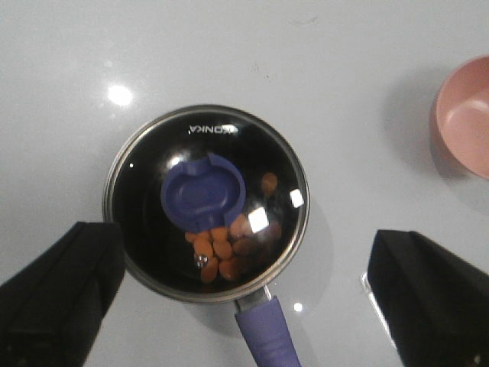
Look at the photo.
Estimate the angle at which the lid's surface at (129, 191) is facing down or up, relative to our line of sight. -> 7 degrees up.
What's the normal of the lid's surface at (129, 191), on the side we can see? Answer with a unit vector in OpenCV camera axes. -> [-0.07, -0.12, -0.99]
